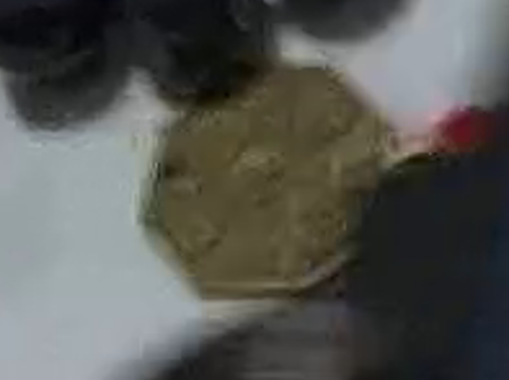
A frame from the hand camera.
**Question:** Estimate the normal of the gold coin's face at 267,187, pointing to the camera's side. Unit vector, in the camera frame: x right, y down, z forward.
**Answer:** [-0.32, -0.36, -0.88]

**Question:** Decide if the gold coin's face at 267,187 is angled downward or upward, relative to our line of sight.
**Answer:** up

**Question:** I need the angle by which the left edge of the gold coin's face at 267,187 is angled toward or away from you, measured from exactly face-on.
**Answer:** away by 20 degrees

